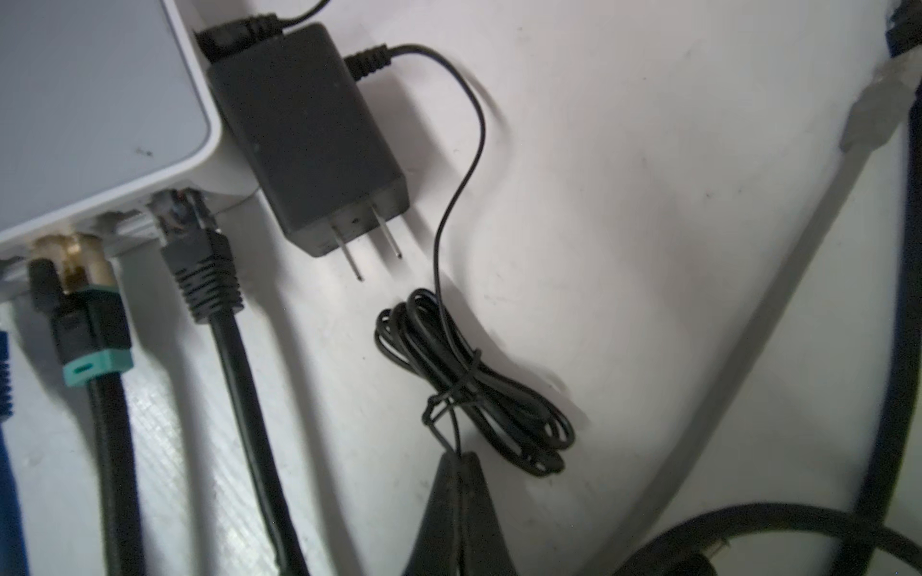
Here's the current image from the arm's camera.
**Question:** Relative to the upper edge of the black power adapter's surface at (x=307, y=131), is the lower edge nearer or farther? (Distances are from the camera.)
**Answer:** Nearer.

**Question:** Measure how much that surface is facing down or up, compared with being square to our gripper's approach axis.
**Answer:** Up by 38 degrees.

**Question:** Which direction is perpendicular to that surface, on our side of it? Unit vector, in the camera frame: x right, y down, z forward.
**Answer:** (0.12, -0.18, -0.98)

